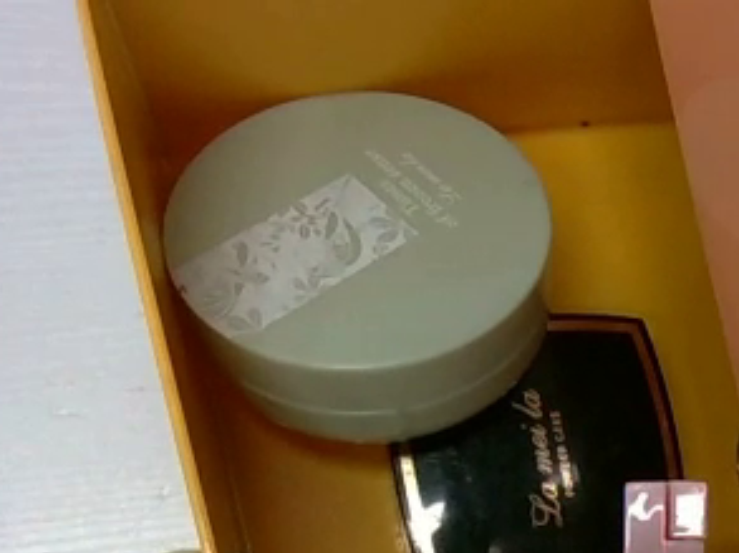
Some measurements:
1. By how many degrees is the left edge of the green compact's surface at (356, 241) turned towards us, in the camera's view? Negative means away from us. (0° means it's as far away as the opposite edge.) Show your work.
Normal (right, down, forward): (-0.04, -0.63, -0.77)
Result: -4
